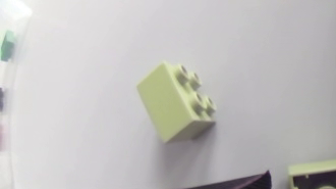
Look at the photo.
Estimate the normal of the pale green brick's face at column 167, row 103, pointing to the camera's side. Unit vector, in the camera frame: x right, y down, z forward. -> x=-0.49, y=-0.11, z=-0.87
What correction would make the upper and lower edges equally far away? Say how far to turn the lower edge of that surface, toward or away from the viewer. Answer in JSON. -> {"turn": "away", "degrees": 5}
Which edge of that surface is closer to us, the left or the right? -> the right edge
